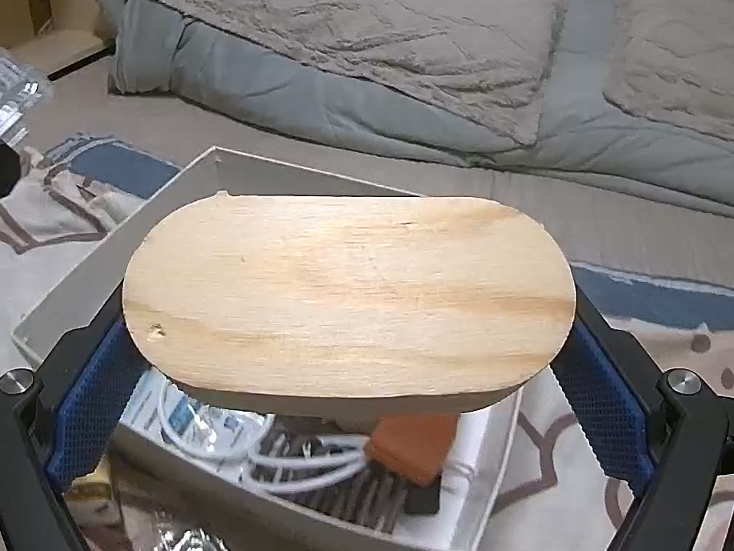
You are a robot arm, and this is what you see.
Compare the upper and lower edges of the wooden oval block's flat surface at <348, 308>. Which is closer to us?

lower

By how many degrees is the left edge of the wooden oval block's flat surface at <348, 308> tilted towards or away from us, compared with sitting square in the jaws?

away by 1°

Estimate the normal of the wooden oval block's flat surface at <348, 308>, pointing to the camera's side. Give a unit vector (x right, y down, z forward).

[0.02, -0.42, -0.91]

